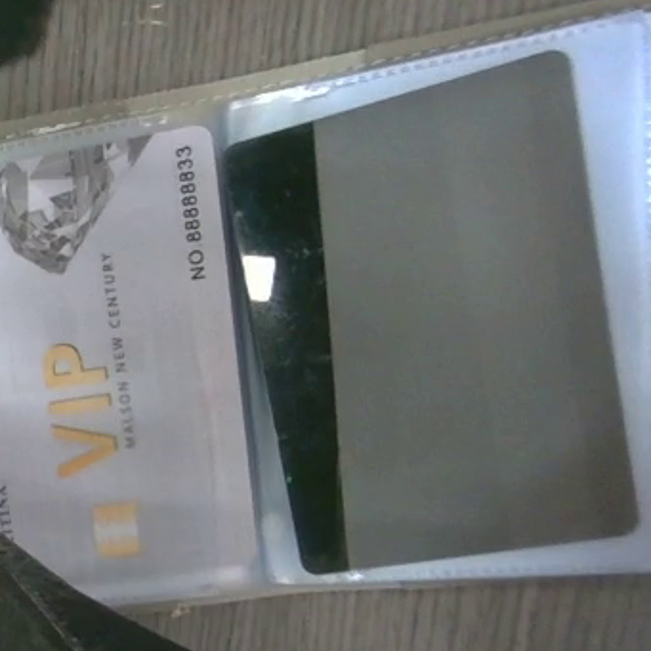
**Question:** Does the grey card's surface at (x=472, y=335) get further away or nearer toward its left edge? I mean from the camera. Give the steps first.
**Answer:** Normal (right, down, forward): [0.24, 0.05, -0.97]
Result: nearer

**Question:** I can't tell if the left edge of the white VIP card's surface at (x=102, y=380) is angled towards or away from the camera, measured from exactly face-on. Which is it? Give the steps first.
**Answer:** Normal (right, down, forward): [0.36, 0.06, -0.93]
Result: towards

